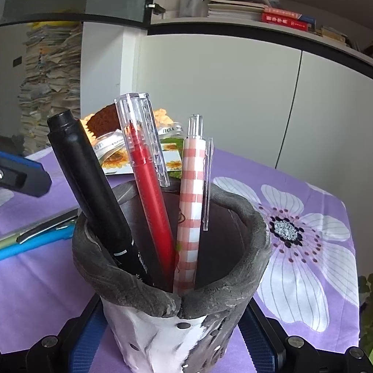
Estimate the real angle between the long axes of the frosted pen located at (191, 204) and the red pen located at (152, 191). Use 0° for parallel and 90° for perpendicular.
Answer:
14°
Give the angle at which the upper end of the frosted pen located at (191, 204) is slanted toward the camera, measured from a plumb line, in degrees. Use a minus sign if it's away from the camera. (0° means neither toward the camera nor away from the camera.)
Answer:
-25
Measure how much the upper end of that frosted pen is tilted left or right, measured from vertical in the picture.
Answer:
4° right
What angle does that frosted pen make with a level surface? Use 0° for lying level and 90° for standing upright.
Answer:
65°
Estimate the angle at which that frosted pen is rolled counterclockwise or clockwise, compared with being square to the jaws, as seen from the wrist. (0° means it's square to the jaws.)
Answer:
3° clockwise
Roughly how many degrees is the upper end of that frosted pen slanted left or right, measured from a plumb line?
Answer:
5° left
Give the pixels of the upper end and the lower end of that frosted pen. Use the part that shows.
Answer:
(196, 114) and (183, 295)
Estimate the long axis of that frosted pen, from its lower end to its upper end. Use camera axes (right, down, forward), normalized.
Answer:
[0.07, -1.00, -0.04]
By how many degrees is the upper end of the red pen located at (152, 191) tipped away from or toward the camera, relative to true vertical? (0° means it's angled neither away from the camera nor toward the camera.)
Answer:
23° away from the camera
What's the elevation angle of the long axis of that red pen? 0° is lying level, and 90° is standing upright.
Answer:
63°
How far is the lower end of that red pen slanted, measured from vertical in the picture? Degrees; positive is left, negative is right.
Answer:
-12
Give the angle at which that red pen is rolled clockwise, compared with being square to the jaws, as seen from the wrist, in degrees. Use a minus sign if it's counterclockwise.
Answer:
-11
